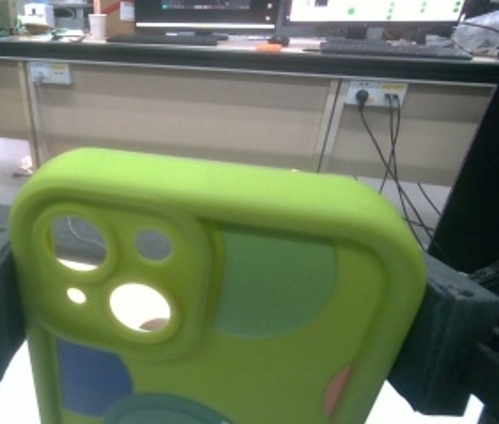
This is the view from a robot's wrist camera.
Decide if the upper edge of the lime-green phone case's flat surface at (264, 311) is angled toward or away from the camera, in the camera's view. toward
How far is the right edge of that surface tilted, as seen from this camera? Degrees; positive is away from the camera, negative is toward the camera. 4
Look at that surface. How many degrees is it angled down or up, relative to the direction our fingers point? 4 deg down
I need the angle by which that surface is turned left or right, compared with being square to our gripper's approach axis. 11 deg left
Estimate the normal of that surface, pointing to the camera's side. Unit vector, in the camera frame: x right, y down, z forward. [0.05, 0.36, -0.93]
